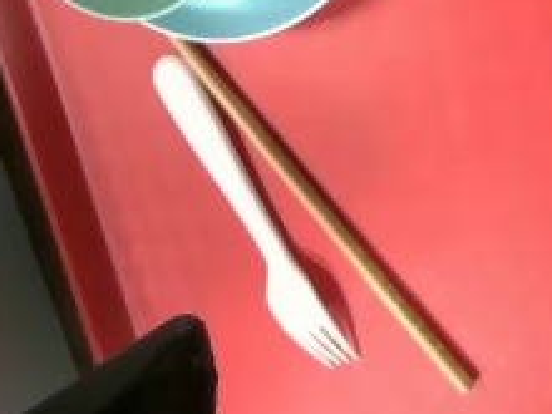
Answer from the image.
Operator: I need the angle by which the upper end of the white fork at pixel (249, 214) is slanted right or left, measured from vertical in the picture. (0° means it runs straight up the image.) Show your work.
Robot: Ends: upper (164, 56); lower (336, 372)
Result: Left by 29 degrees.
